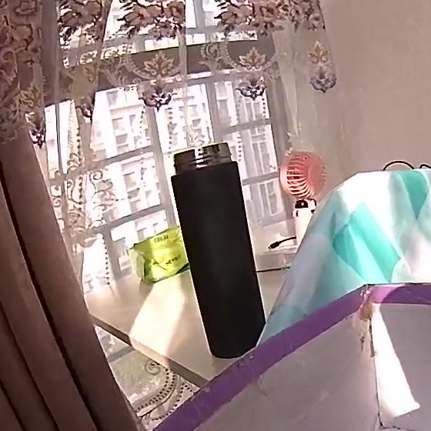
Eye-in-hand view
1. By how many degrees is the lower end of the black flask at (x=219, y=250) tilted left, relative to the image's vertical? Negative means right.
-11
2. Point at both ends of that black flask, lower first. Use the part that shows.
(x=242, y=355) and (x=201, y=146)
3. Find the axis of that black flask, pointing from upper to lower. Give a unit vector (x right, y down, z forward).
(0.20, 0.98, -0.03)
